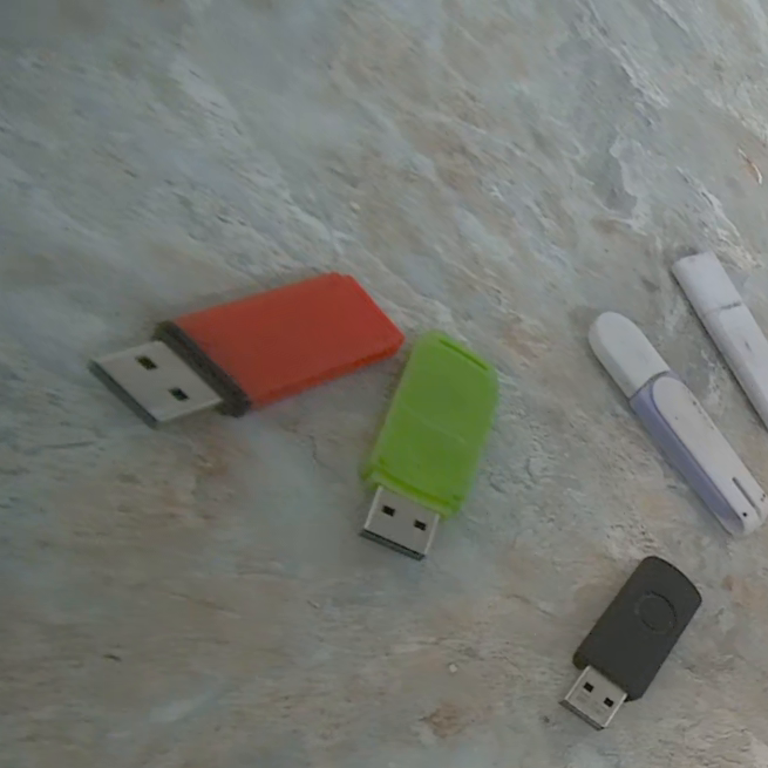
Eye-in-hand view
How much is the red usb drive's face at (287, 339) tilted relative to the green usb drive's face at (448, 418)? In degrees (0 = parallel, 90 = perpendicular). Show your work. Normal (right, down, forward): x=0.49, y=-0.31, z=-0.81
Other normal: x=0.35, y=-0.45, z=-0.82
Result: 11 degrees
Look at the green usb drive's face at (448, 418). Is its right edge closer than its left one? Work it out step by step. Normal (right, down, forward): x=0.35, y=-0.45, z=-0.82
Result: No
